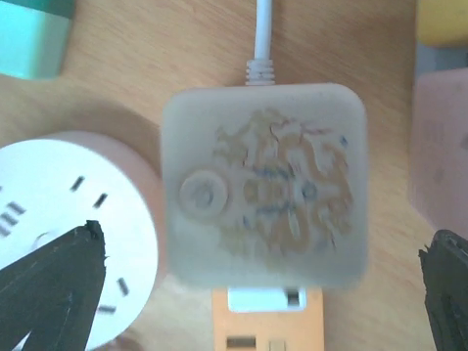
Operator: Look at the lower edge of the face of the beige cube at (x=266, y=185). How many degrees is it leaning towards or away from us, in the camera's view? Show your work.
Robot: Normal (right, down, forward): x=-0.15, y=0.19, z=-0.97
Result: away from us by 12 deg
